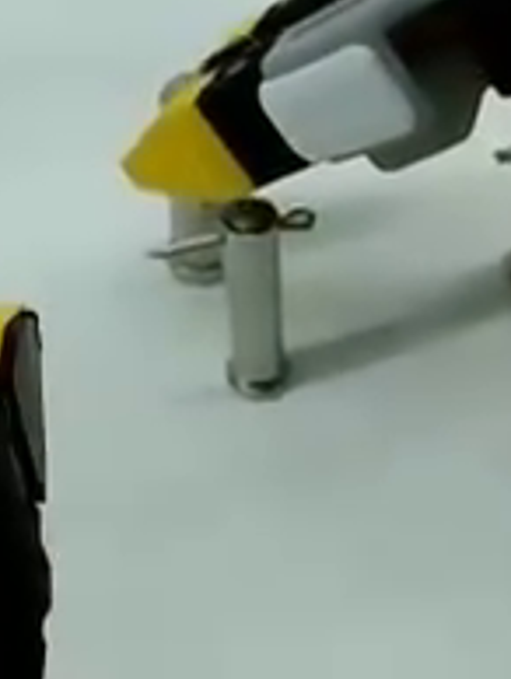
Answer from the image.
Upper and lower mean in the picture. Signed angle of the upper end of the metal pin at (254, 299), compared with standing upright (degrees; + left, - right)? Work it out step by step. Ends: upper (250, 201); lower (261, 397)
Axis, lower to upper (right, down, forward): (-0.03, -0.61, -0.79)
Up: (-0.02, -0.60, -0.80)
Result: 0
